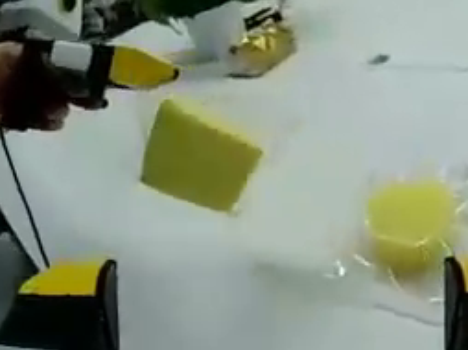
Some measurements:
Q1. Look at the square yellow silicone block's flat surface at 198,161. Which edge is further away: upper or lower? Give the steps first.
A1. Normal (right, down, forward): [-0.14, 0.18, -0.97]
Result: lower

